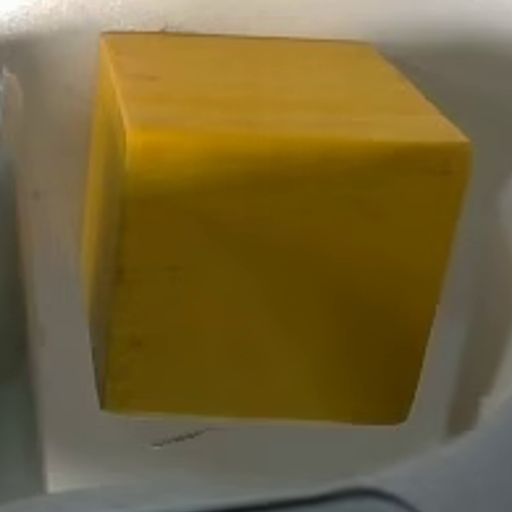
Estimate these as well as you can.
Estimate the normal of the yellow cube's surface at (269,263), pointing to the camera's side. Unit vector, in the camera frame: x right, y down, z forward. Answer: x=0.19, y=0.39, z=-0.90
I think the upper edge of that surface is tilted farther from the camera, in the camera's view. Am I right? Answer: no
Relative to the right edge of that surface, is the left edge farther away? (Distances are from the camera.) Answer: no
